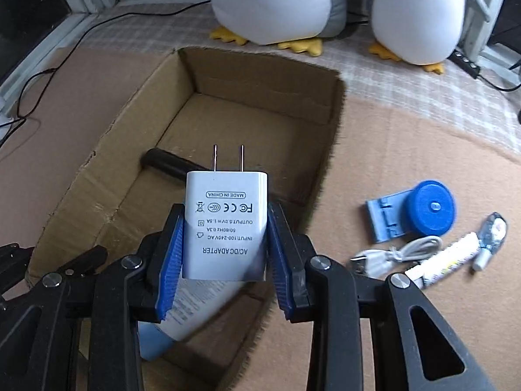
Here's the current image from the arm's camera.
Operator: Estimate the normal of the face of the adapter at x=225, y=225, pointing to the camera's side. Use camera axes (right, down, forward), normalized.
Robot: [0.06, -0.14, -0.99]
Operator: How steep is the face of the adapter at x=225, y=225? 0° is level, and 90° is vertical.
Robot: 16°
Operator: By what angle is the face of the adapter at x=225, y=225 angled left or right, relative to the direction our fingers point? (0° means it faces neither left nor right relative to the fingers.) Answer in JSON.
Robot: {"direction": "left", "degrees": 5}
